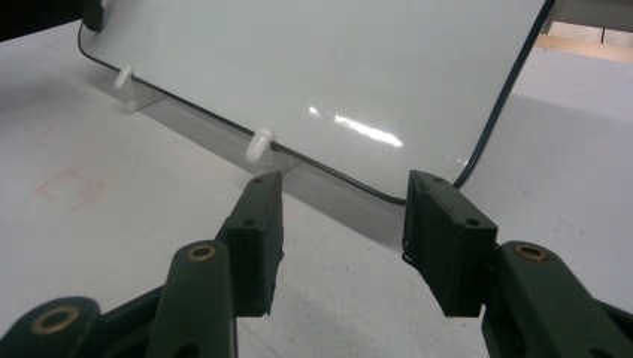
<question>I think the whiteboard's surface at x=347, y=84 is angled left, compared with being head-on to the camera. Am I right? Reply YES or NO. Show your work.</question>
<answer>Normal (right, down, forward): [-0.44, -0.16, -0.89]
Result: YES</answer>
